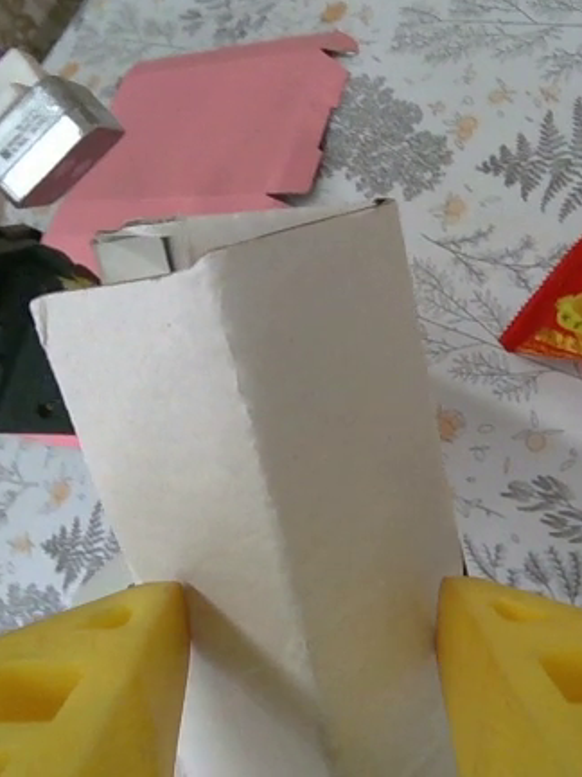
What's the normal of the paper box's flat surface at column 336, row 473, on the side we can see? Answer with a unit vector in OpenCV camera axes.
x=0.67, y=0.08, z=-0.74
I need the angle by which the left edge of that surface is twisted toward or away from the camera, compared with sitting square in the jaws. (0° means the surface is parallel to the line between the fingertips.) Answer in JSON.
{"direction": "toward", "degrees": 43}
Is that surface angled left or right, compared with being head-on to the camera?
right
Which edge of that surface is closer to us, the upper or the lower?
the upper edge
